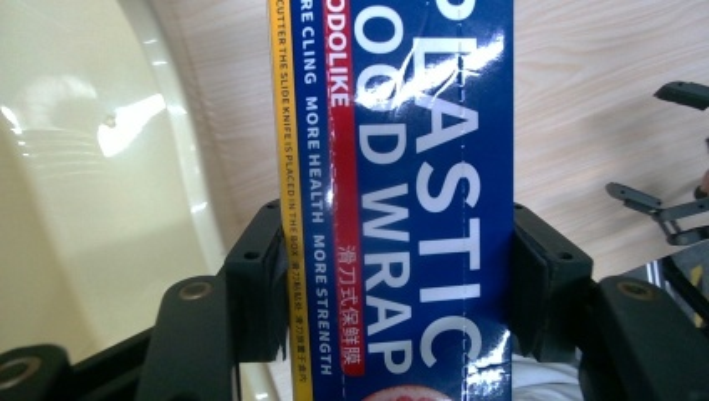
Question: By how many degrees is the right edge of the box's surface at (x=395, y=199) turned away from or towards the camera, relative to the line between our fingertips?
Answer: away by 4 deg

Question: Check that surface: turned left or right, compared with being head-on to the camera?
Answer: right

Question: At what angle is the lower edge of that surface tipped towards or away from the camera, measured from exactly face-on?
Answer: away by 4 deg

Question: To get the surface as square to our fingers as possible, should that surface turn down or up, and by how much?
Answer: turn it down by 13 deg

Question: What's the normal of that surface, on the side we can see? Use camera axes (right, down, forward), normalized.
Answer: (0.07, 0.08, -0.99)

